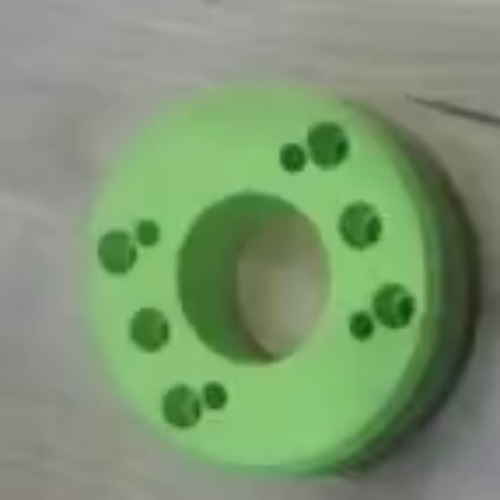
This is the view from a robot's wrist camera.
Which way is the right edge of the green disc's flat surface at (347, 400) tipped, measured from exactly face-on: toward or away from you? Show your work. Normal (right, down, forward): x=-0.53, y=-0.13, z=-0.84
Result: toward
